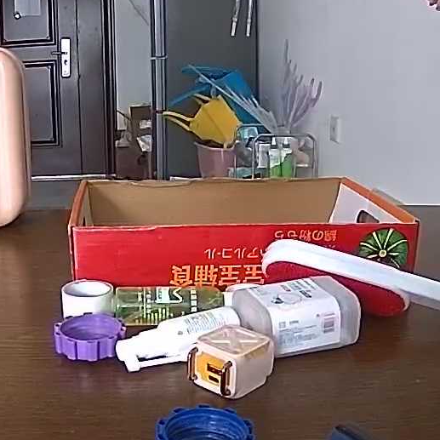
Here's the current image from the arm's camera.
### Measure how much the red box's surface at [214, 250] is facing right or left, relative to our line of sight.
9 degrees right

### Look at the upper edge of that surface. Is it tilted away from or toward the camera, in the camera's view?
toward

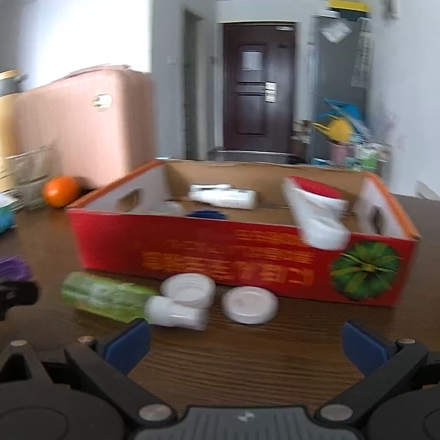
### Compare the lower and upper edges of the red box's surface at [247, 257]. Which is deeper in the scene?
lower

